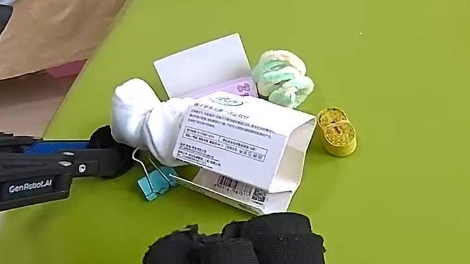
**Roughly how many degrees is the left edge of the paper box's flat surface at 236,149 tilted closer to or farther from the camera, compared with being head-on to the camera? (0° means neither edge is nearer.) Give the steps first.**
Normal (right, down, forward): [-0.47, -0.23, -0.85]
Result: Farther by 28°.

